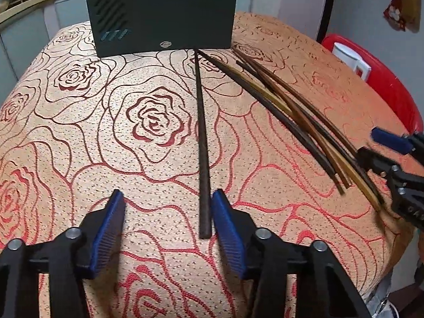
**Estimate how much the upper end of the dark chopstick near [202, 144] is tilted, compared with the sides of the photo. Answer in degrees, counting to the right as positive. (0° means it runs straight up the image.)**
-3

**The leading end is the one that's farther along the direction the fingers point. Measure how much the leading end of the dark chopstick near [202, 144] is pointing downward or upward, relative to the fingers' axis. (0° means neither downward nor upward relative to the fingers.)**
Upward by 33 deg

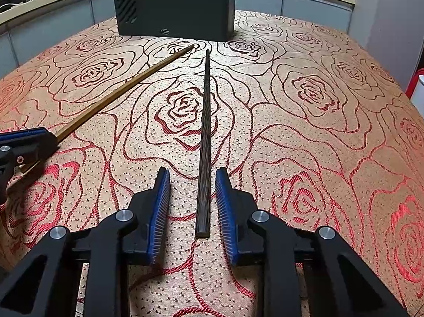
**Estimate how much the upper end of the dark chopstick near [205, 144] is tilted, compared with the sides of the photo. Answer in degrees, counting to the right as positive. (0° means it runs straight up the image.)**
2

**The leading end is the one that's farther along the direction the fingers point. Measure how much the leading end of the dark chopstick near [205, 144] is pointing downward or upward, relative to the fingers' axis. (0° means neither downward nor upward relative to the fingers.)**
Upward by 24 deg

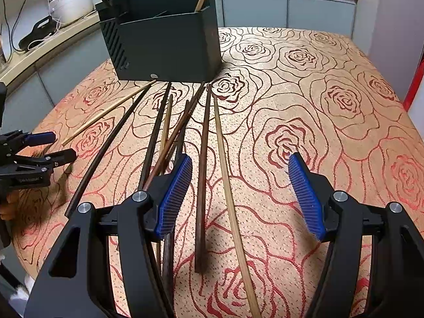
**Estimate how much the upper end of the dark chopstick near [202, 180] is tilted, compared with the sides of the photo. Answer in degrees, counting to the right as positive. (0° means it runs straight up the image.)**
3

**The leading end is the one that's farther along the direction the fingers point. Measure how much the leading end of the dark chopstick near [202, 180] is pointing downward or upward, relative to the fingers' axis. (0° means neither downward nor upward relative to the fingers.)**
Upward by 24 deg

